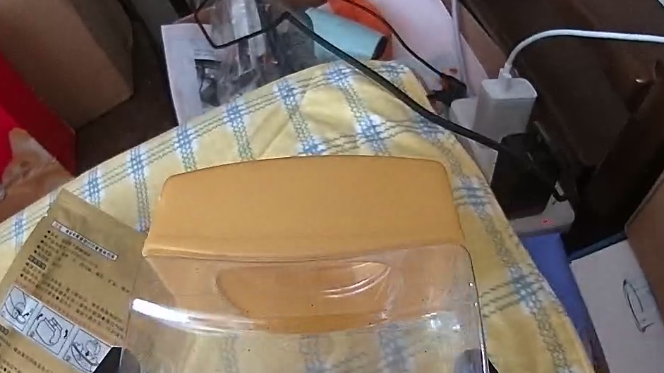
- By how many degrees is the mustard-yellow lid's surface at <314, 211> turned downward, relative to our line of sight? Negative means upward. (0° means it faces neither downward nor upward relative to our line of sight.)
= -39
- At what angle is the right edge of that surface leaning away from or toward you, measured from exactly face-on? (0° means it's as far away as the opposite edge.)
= 4 degrees toward.
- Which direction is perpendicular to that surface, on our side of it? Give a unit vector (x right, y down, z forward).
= (-0.02, -0.67, -0.75)
